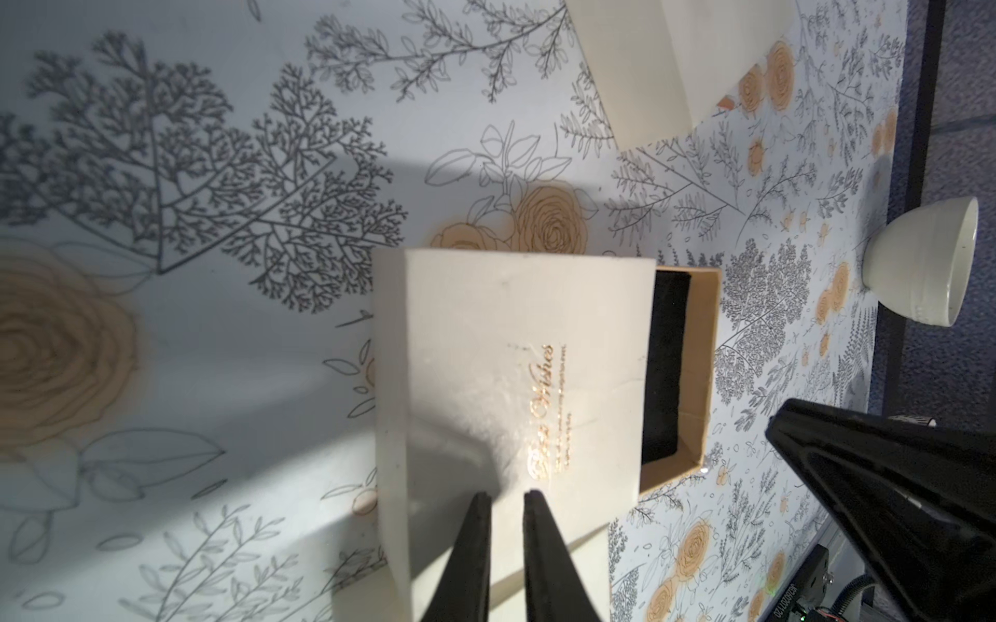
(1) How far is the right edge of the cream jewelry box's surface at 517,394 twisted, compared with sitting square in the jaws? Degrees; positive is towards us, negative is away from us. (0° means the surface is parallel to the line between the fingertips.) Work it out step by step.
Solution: Normal (right, down, forward): (0.53, 0.13, -0.84)
Line between the fingertips: (1.00, 0.00, -0.01)
Result: -32
